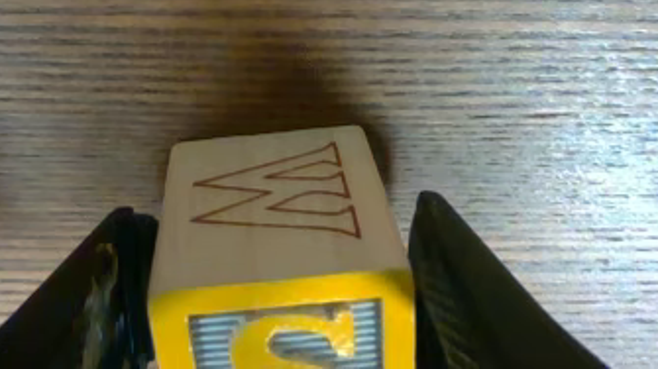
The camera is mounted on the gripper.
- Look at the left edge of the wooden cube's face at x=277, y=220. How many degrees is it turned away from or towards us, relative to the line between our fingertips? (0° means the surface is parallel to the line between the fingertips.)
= away by 5°
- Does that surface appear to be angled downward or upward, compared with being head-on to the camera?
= up
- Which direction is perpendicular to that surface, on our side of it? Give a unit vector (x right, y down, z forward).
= x=-0.02, y=-0.76, z=-0.65
